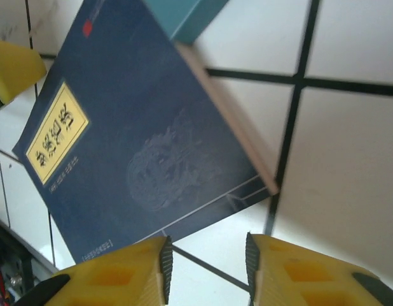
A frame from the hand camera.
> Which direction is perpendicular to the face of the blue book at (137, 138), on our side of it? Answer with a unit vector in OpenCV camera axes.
[-0.55, 0.21, -0.81]
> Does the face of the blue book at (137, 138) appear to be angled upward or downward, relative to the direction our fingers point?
upward
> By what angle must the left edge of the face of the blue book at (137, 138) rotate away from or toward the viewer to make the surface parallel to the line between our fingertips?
turn it 31 degrees toward the viewer
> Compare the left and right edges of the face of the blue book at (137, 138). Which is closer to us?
the right edge
